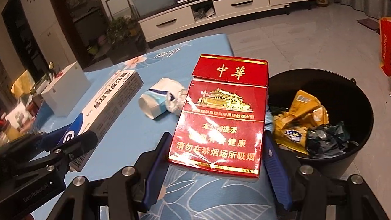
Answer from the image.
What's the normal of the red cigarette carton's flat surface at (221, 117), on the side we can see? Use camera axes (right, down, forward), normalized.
x=-0.20, y=-0.50, z=-0.84
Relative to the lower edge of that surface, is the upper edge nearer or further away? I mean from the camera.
Further away.
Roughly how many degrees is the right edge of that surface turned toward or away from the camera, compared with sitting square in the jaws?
Toward by 6 degrees.
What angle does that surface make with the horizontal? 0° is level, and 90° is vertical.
18 degrees.
